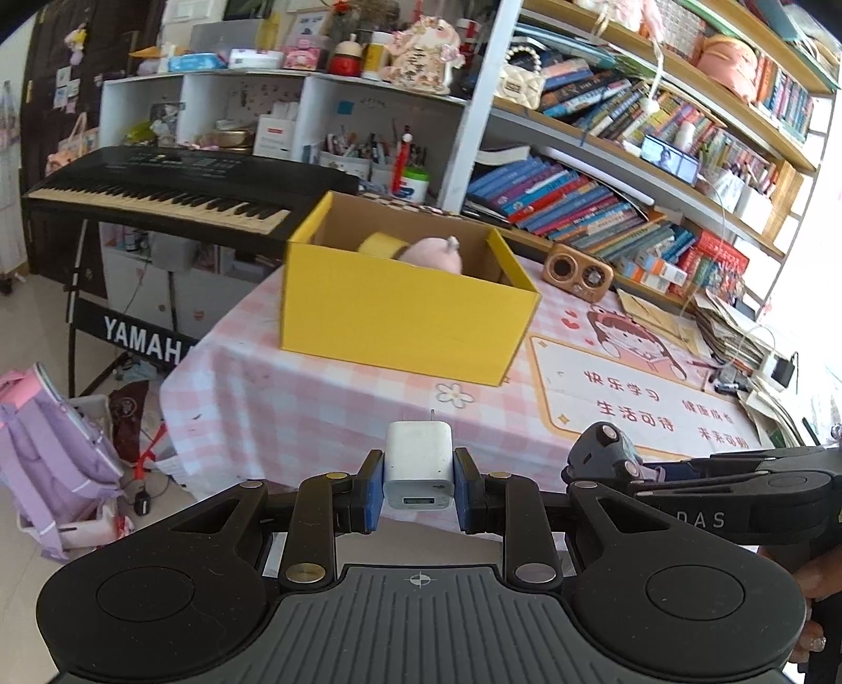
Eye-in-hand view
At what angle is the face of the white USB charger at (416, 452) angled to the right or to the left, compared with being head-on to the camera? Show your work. Normal (right, down, forward): [-0.06, -0.80, -0.60]
Result: 5° to the left
